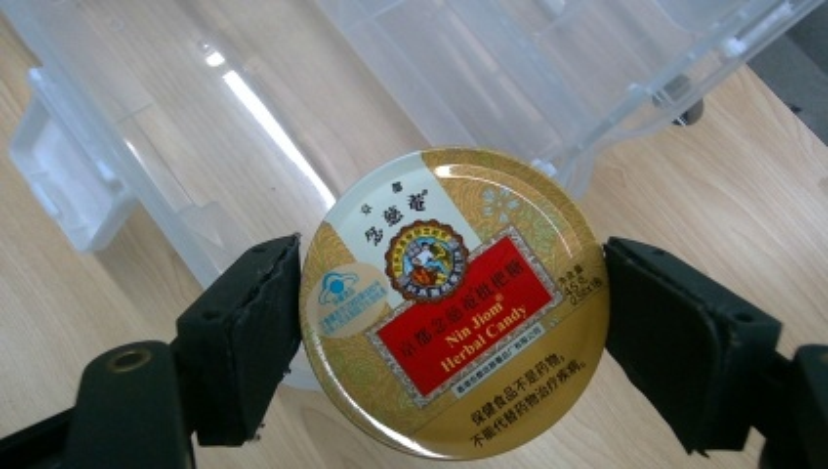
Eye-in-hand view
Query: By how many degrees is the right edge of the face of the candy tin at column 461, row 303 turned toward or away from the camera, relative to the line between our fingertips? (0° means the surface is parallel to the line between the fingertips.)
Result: away from the camera by 3 degrees
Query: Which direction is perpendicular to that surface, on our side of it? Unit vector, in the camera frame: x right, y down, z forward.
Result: x=0.06, y=-0.04, z=-1.00
